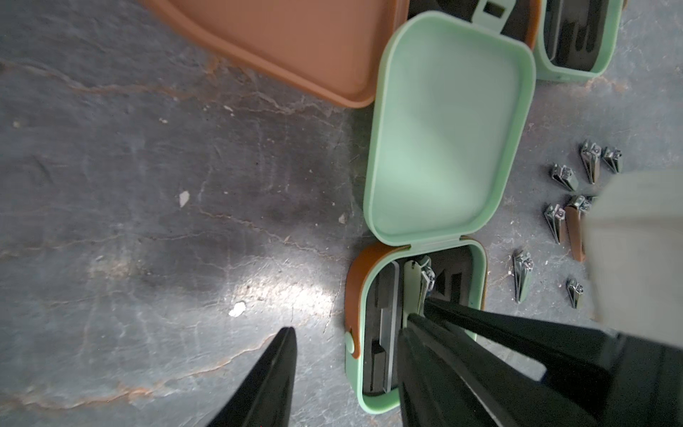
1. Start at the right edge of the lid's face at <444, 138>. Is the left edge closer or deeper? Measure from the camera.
closer
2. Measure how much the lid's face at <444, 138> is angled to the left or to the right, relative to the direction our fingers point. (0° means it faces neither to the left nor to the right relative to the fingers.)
23 deg to the right
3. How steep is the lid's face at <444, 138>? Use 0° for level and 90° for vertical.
12 deg
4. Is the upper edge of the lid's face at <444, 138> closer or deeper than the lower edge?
closer
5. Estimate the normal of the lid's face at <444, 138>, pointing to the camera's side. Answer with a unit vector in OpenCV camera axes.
[0.38, 0.41, -0.83]
